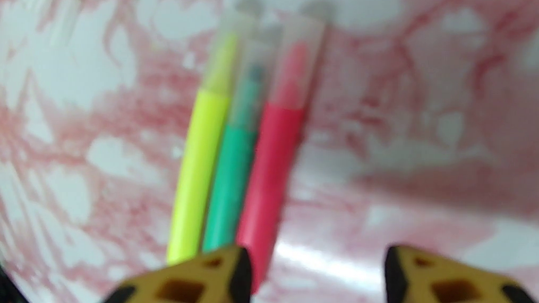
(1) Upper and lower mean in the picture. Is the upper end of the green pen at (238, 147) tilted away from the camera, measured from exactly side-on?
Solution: no
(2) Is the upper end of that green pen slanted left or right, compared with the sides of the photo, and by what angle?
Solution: right by 12°
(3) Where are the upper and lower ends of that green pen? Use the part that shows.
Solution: (264, 39) and (218, 255)
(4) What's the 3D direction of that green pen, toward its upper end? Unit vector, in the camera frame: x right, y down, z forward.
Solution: (0.23, -0.95, -0.23)
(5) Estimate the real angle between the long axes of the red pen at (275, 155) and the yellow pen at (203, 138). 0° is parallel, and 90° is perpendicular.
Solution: 2°
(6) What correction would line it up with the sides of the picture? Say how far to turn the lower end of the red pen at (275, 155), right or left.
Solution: turn it right by 12°
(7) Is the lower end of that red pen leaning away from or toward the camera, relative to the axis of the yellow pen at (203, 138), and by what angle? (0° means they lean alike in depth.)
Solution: toward by 1°
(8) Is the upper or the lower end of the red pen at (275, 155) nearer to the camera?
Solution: upper
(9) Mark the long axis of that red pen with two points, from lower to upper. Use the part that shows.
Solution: (247, 291) and (308, 16)
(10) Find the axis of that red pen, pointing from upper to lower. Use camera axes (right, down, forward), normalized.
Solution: (-0.21, 0.95, 0.22)
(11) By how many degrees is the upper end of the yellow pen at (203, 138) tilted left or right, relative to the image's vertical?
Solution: right by 12°
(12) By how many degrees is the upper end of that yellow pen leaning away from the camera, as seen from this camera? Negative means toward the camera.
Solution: -16
